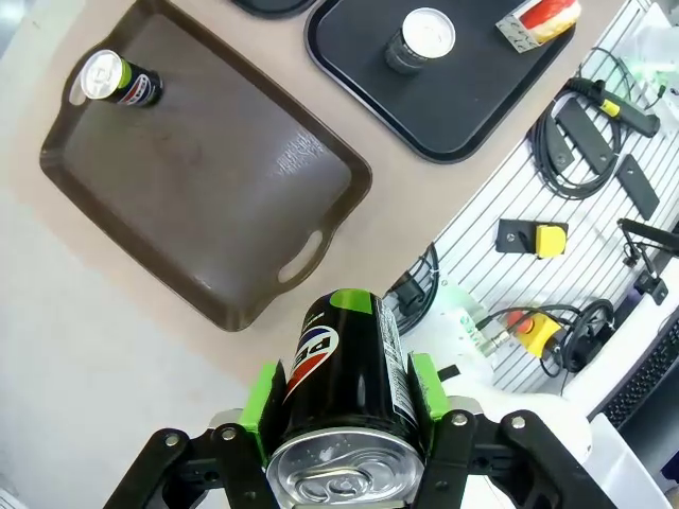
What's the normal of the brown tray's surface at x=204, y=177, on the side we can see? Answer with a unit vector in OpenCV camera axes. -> [0.05, 0.30, -0.95]
